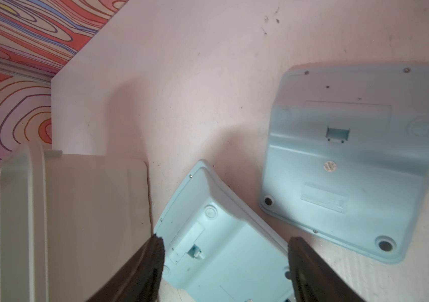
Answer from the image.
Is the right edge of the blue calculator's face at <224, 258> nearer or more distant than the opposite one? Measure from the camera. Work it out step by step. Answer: Normal (right, down, forward): [-0.25, 0.28, -0.93]
Result: nearer
